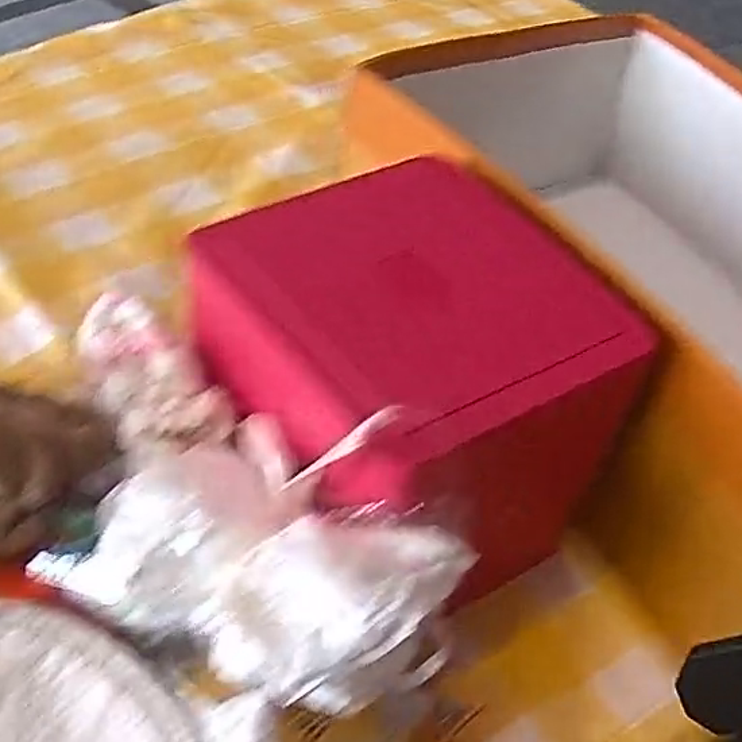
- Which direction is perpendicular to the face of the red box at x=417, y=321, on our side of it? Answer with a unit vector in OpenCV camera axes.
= [0.14, -0.69, -0.71]
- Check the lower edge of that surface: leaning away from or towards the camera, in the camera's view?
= Towards.
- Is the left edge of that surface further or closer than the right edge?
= Closer.
